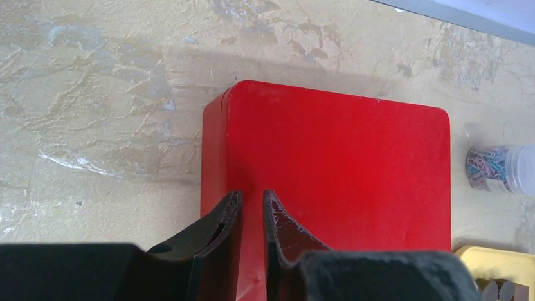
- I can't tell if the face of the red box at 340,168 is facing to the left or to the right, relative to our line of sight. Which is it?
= right
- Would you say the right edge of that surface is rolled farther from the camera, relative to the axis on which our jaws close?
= yes
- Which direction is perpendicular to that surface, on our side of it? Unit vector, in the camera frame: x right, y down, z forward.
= [0.42, -0.03, -0.91]
